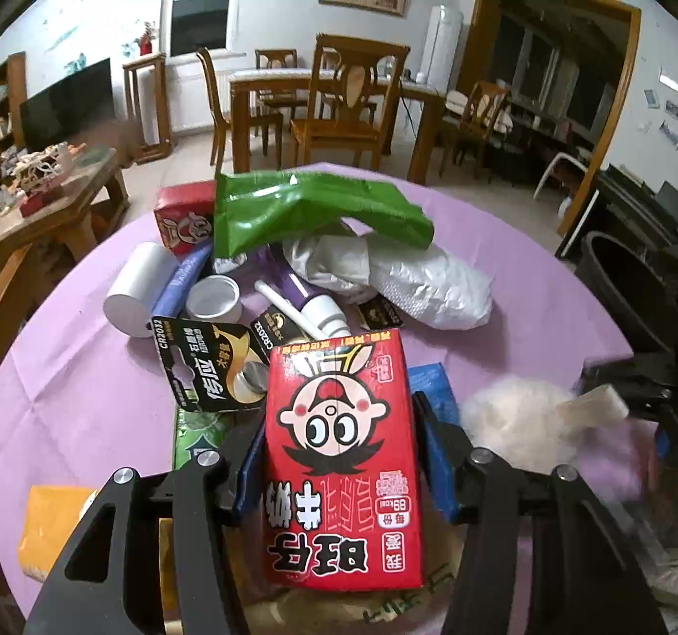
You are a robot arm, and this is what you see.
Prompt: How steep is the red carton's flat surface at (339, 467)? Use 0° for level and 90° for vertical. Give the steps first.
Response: Normal (right, down, forward): x=-0.25, y=-0.57, z=-0.79
Up: x=0.09, y=-0.65, z=-0.76
Result: 20°

